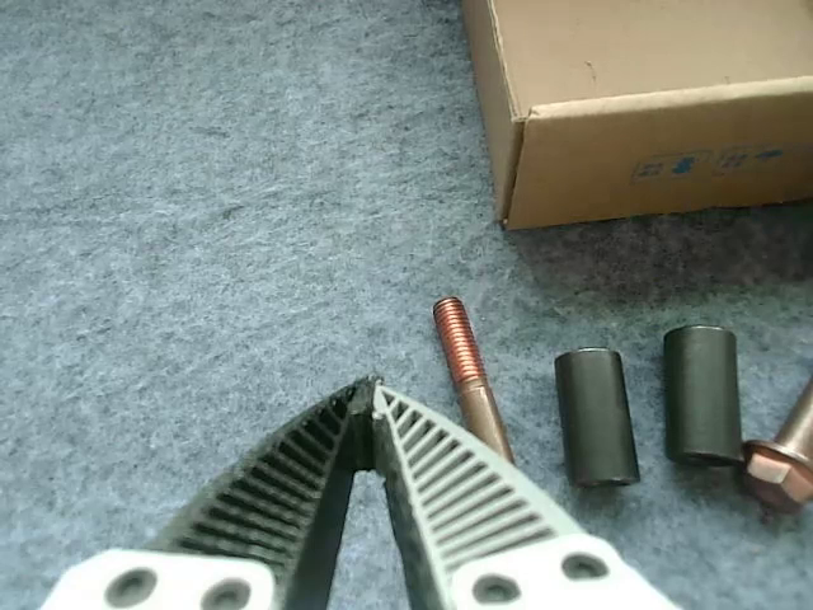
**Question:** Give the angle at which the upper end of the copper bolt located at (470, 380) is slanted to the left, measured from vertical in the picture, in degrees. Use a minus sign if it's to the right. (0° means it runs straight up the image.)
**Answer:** 19

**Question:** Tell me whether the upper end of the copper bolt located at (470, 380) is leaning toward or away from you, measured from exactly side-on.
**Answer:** away from me

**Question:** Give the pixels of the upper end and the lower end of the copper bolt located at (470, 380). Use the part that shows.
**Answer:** (441, 299) and (500, 465)

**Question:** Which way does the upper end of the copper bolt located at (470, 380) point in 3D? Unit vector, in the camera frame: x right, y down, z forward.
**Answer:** (-0.26, -0.84, 0.47)

